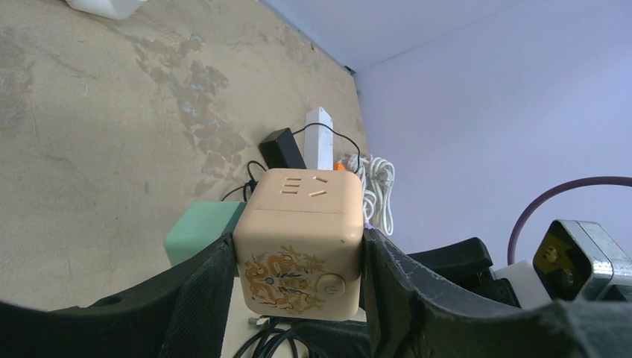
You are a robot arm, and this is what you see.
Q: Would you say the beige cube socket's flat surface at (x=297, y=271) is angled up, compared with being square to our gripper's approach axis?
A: Yes
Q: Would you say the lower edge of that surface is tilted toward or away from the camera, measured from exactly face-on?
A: Away
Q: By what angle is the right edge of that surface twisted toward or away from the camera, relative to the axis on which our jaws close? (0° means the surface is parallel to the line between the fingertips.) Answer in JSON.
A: {"direction": "toward", "degrees": 5}
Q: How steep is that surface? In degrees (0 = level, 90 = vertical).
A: 76°
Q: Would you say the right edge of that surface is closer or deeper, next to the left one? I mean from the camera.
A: Closer
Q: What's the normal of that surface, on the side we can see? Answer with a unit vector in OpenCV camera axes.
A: (-0.10, 0.44, -0.89)
